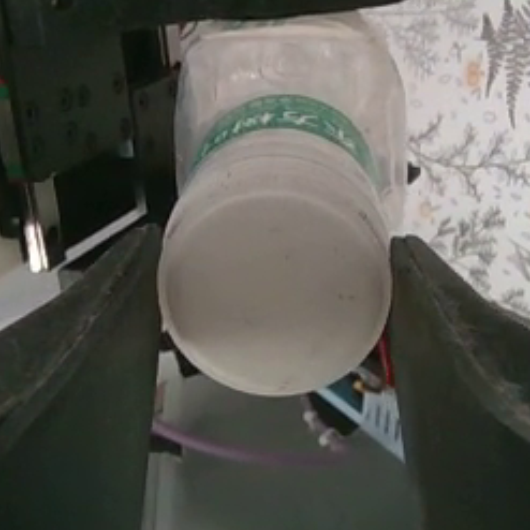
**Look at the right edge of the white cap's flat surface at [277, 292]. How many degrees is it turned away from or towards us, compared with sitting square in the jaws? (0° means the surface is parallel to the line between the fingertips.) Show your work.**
Normal (right, down, forward): x=-0.08, y=0.41, z=-0.91
Line between the fingertips: x=1.00, y=0.01, z=-0.03
Result: towards by 3°

